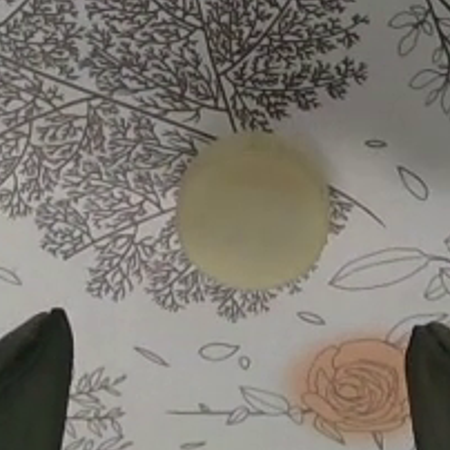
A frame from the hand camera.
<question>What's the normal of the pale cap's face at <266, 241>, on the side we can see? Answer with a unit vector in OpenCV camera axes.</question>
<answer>(-0.14, 0.18, -0.97)</answer>
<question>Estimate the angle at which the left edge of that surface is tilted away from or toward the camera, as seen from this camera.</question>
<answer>Away from the camera by 6 degrees</answer>
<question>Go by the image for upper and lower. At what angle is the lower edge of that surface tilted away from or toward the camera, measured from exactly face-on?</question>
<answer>Away from the camera by 11 degrees</answer>
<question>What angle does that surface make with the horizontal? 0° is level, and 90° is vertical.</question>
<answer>17 degrees</answer>
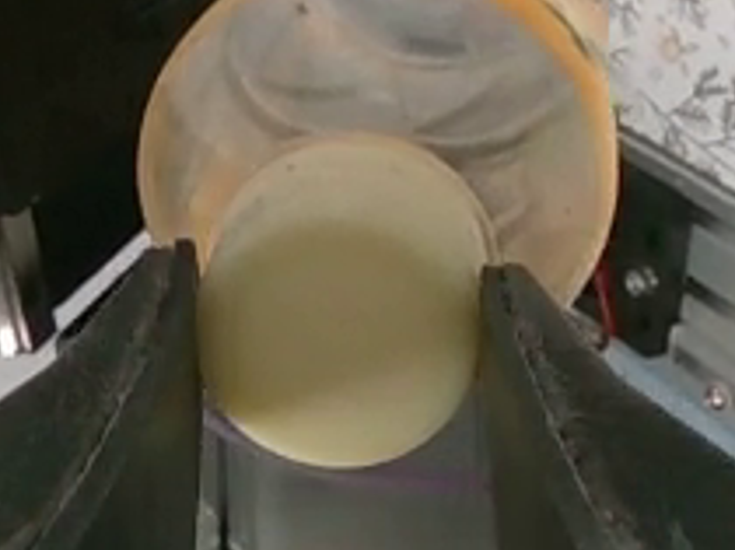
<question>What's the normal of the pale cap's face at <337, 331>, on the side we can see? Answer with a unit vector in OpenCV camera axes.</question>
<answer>(0.04, 0.32, -0.94)</answer>
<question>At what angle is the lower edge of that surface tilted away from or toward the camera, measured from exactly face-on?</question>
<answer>Away from the camera by 21 degrees</answer>
